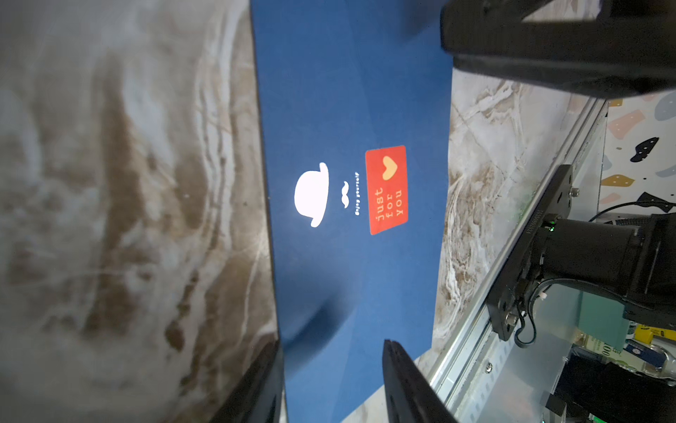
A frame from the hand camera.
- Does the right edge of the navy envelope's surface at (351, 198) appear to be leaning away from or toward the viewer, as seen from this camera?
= Away.
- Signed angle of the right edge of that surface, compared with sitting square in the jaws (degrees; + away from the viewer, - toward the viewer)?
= 35
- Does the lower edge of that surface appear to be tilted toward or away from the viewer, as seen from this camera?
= Away.
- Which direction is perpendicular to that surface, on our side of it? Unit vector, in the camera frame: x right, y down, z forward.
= x=0.58, y=0.15, z=-0.80
